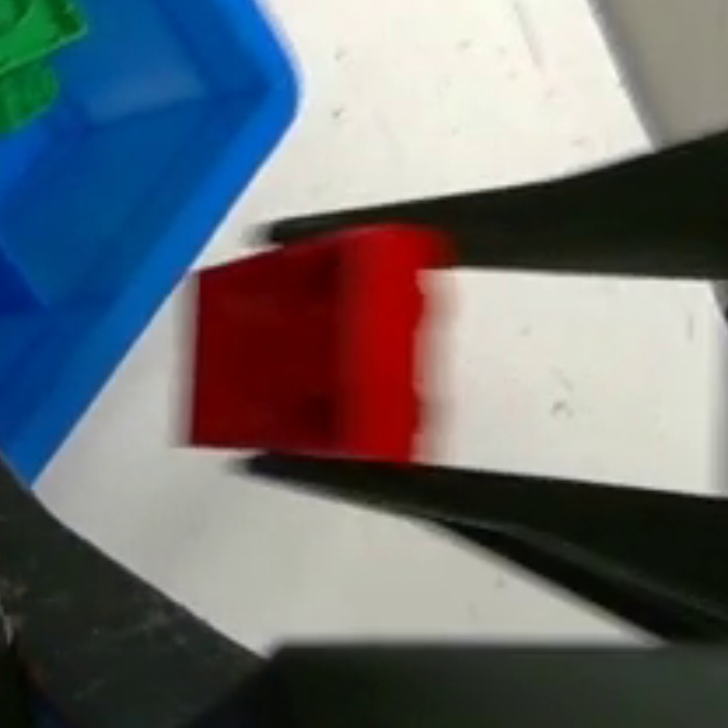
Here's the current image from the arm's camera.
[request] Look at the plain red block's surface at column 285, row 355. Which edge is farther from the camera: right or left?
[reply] the left edge
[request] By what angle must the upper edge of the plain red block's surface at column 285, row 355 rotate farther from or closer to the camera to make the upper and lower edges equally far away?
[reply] turn it 1 degree closer to the camera
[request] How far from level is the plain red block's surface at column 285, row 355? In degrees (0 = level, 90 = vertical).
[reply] 82 degrees
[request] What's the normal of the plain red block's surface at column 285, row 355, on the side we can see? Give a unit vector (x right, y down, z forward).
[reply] [-0.68, -0.01, -0.73]
